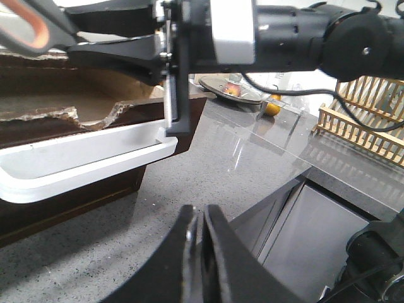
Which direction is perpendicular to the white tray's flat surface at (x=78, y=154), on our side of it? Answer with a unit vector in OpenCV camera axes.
x=0.80, y=0.40, z=-0.45
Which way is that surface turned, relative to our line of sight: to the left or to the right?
Right
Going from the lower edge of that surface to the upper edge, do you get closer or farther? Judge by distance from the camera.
Closer
